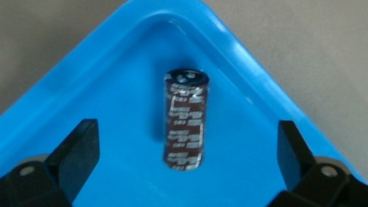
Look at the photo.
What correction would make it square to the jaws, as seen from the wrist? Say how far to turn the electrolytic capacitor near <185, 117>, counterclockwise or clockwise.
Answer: turn it 3 deg counterclockwise
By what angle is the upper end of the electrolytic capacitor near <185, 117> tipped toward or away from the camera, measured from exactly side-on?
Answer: 28 deg toward
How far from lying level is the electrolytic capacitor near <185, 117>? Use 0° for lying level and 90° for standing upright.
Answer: 2 deg
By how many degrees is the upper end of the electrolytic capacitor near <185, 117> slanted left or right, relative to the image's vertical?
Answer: 1 deg right
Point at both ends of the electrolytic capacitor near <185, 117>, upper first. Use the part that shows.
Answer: <186, 69> and <184, 169>
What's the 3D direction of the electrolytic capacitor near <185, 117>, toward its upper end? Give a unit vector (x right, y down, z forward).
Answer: (0.01, -0.91, -0.42)
